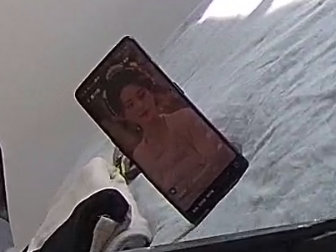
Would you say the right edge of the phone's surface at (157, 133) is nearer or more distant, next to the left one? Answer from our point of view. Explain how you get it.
Normal (right, down, forward): [-0.18, 0.01, -0.98]
Result: Nearer.

